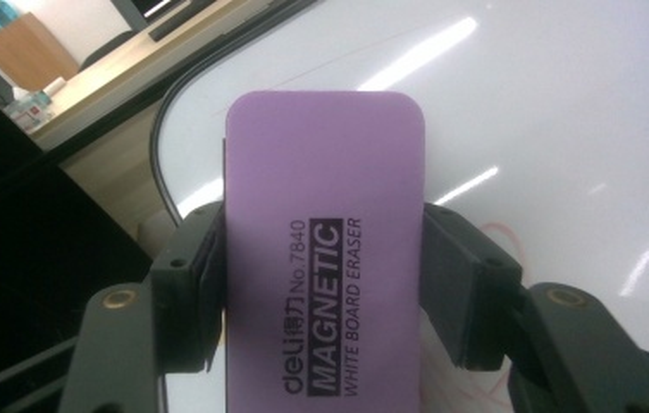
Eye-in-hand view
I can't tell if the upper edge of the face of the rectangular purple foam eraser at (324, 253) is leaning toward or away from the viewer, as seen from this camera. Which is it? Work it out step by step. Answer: Normal (right, down, forward): (0.08, 0.11, -0.99)
Result: Toward the viewer.
